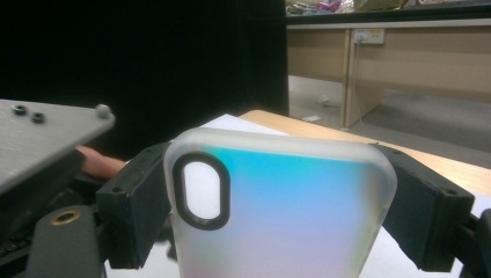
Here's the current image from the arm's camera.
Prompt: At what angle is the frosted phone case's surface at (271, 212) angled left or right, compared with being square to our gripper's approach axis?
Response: 5 degrees left

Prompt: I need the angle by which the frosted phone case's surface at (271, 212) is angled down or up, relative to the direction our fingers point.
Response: 5 degrees down

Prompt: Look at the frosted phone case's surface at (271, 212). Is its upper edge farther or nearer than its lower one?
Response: nearer

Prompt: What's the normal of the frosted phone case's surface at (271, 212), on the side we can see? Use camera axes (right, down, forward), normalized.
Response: [-0.08, 0.39, -0.92]

